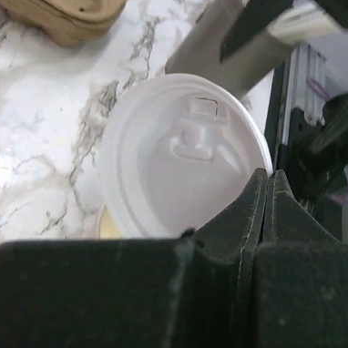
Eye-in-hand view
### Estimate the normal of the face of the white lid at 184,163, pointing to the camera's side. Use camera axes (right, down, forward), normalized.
(-0.48, 0.18, -0.86)

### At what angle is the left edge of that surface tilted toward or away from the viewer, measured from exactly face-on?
27° away from the viewer

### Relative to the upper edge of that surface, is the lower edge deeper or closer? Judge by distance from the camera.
deeper

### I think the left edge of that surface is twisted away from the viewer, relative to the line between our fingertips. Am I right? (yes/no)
yes

